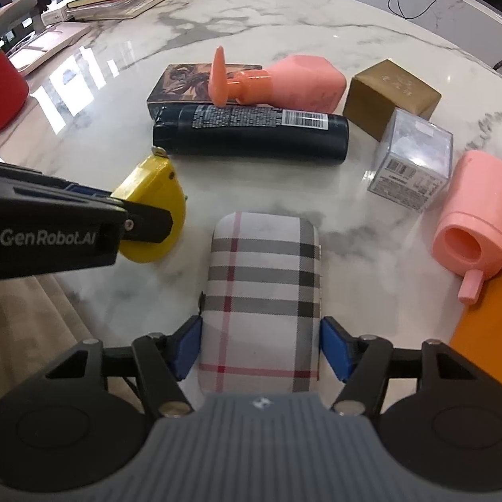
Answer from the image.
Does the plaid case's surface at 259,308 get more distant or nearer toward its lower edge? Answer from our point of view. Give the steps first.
Normal (right, down, forward): [-0.04, -0.40, -0.92]
Result: Nearer.
